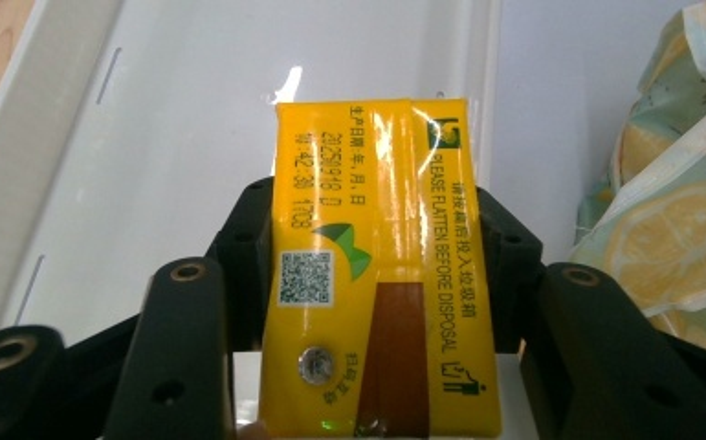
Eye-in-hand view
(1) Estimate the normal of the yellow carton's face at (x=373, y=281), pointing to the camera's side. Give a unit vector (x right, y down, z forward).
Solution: x=0.00, y=-0.30, z=-0.95
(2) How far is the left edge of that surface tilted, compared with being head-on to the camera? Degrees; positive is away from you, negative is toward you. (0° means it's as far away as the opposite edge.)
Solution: -3
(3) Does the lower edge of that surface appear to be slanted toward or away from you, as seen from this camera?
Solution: Toward.
